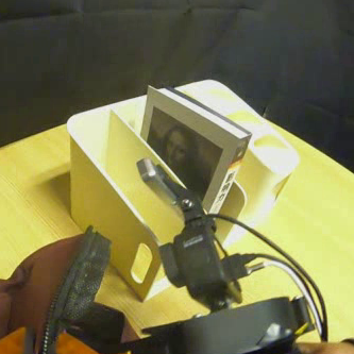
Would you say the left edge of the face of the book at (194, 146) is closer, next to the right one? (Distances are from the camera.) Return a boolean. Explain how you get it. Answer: Normal (right, down, forward): [-0.70, 0.29, -0.66]
Result: False
